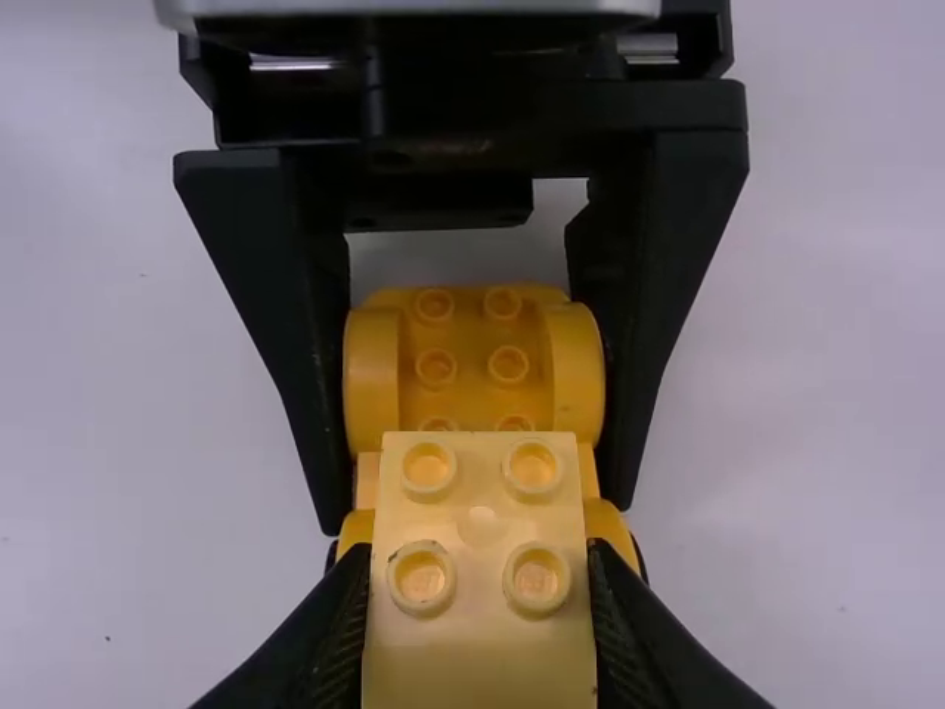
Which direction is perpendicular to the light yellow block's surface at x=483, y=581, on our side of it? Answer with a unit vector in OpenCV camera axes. x=0.03, y=-0.52, z=-0.85
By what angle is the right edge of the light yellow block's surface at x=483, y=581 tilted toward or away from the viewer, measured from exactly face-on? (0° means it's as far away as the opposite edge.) away by 3 degrees
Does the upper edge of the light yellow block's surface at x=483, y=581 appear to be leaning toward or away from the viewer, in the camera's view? away
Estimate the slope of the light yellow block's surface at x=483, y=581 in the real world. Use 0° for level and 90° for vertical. 2 degrees
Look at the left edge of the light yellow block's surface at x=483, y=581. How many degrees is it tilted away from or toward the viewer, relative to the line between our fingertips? toward by 3 degrees
